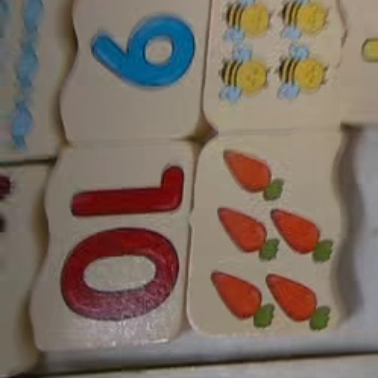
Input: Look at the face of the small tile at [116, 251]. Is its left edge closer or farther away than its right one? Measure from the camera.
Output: Farther away.
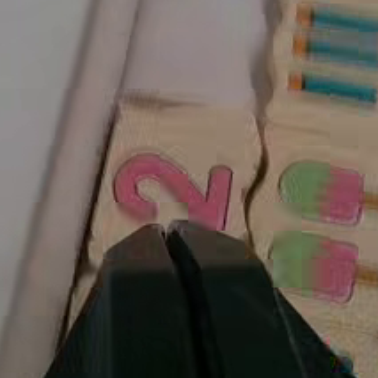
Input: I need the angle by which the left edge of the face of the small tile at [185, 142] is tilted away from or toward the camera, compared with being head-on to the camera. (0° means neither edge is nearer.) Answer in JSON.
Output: {"direction": "toward", "degrees": 6}
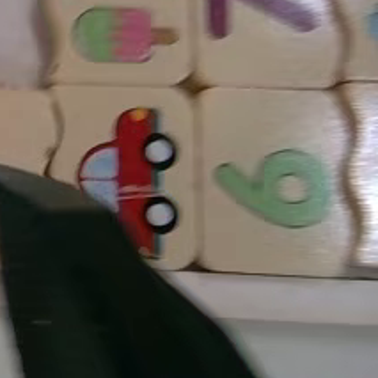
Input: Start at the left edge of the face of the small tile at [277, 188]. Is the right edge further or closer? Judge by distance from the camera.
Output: Further.
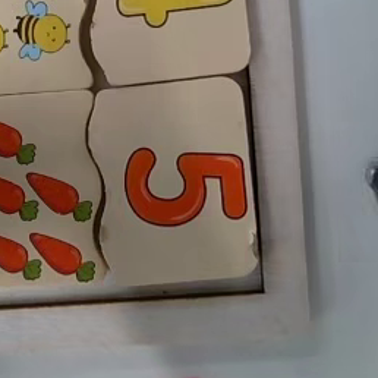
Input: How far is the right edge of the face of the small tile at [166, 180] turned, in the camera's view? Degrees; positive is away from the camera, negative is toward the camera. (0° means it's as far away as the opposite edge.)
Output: 5
